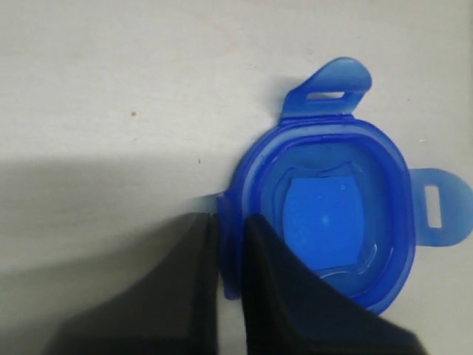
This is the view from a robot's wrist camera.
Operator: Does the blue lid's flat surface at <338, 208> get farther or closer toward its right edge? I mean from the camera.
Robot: Farther.
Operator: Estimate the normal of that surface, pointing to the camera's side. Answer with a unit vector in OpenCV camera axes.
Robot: [0.35, 0.03, -0.94]
